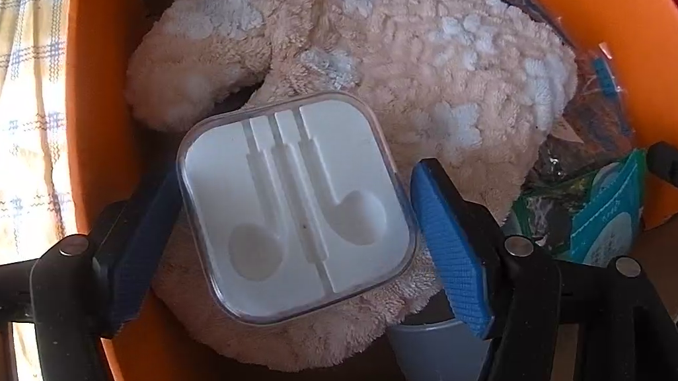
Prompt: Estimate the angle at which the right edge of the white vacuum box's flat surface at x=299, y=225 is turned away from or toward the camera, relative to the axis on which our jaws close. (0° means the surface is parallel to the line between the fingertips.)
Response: 3 deg away from the camera

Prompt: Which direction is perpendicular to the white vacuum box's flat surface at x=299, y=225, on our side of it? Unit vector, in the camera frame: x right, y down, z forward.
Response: (0.17, -0.17, -0.97)

